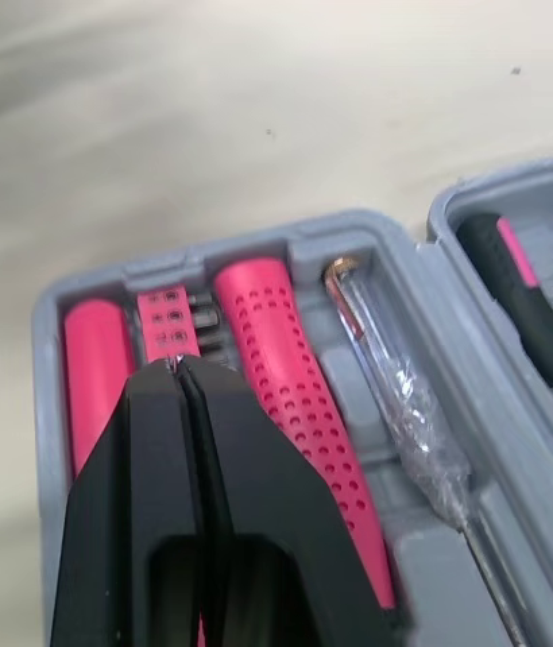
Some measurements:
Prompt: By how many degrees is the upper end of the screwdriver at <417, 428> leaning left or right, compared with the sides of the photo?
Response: 26 degrees left

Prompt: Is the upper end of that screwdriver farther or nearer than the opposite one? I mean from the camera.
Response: farther

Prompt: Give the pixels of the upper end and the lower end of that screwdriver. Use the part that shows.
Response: <334, 260> and <526, 646>

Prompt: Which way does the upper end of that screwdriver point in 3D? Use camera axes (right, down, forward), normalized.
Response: [-0.29, -0.80, 0.52]

